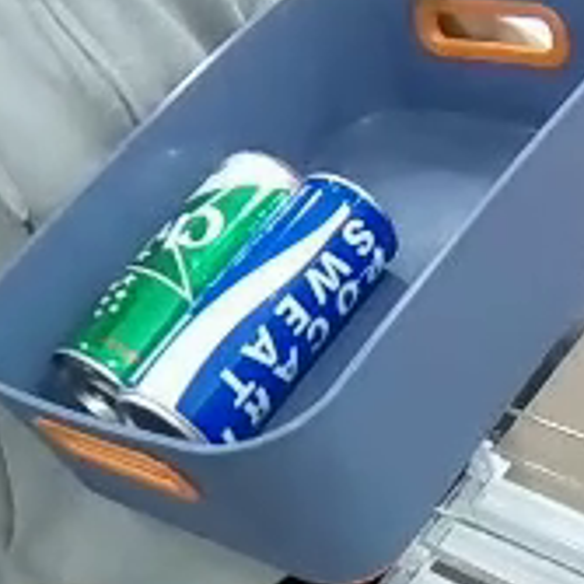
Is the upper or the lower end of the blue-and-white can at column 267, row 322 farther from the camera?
The upper end.
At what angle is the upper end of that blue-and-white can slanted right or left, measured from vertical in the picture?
40° right.
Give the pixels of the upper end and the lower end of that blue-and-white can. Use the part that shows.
column 373, row 197 and column 164, row 449
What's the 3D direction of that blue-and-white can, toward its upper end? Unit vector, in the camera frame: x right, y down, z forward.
[0.57, -0.69, 0.45]
